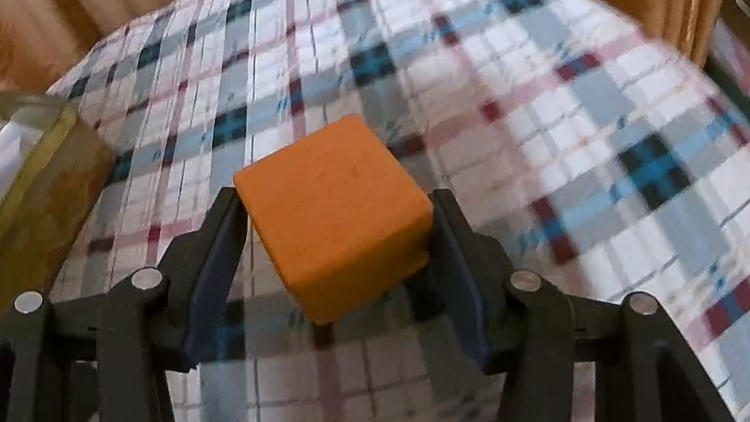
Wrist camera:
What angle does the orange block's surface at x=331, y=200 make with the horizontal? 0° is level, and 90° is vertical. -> 17°
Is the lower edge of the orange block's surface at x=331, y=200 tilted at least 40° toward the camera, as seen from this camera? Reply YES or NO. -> NO
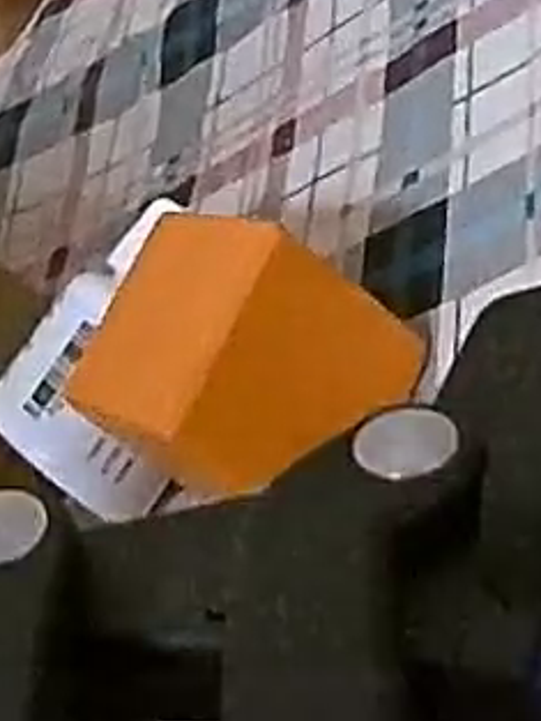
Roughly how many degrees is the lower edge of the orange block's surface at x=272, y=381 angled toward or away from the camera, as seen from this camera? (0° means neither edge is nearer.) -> 10° away from the camera
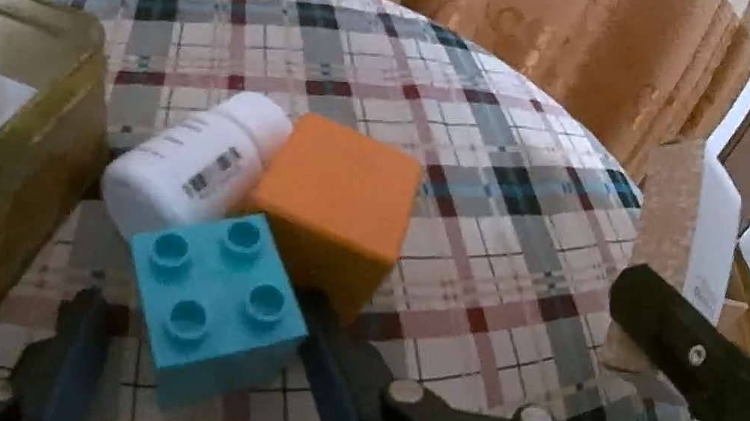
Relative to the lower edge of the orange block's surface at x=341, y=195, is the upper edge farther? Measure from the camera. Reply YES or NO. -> YES
